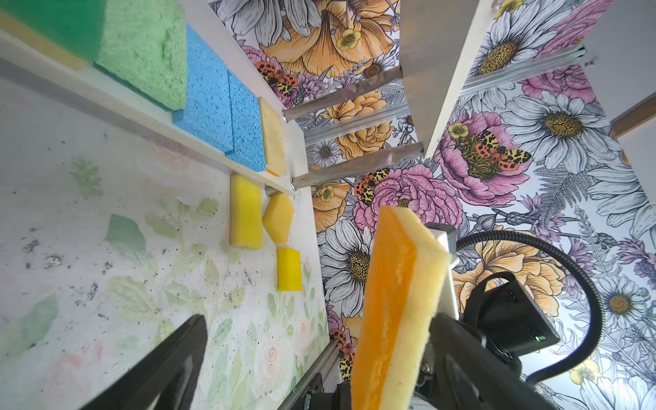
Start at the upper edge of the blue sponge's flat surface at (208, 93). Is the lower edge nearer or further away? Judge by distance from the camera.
nearer

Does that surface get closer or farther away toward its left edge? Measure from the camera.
closer

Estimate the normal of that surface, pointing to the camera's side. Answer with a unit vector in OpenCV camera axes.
[0.95, -0.20, -0.23]

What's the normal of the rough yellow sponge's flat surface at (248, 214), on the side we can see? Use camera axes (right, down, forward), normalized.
[0.92, -0.21, -0.32]

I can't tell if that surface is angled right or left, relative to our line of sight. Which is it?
right

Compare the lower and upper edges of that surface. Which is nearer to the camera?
lower

